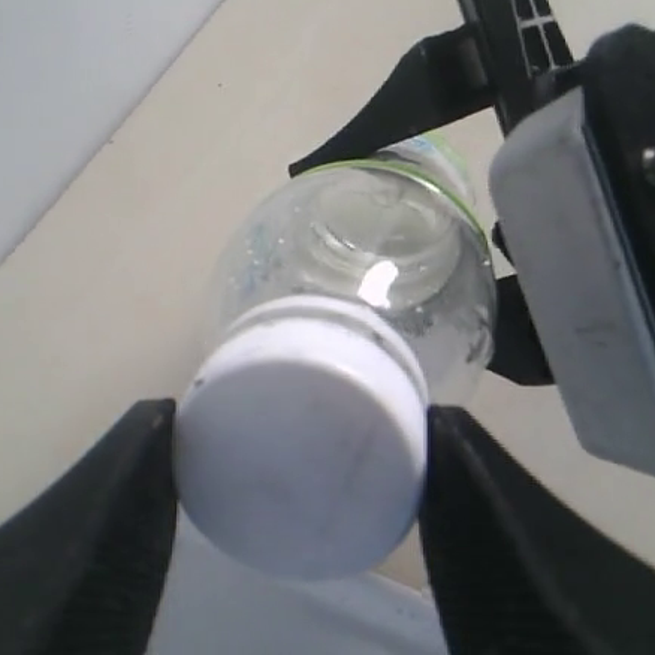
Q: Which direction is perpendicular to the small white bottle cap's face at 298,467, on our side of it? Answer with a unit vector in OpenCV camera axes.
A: x=-0.08, y=0.33, z=-0.94
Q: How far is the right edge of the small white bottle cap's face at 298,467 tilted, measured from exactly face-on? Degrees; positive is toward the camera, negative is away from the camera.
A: 8
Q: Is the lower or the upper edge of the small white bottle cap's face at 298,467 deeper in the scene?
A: The lower edge
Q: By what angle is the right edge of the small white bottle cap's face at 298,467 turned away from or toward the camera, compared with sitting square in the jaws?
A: Toward the camera by 7 degrees
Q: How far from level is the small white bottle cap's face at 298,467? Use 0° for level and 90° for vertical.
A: 33 degrees
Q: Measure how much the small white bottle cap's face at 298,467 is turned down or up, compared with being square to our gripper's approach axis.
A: Up by 6 degrees
